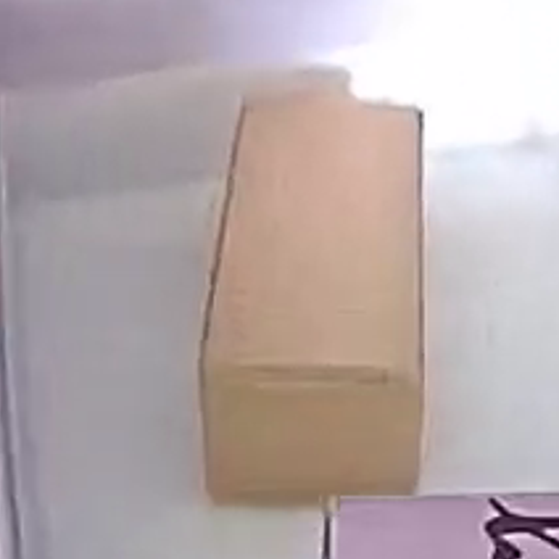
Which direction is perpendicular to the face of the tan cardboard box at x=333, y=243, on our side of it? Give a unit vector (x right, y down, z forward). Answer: x=0.01, y=-0.77, z=-0.63
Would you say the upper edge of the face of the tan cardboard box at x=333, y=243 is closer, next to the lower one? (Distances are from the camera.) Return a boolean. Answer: false
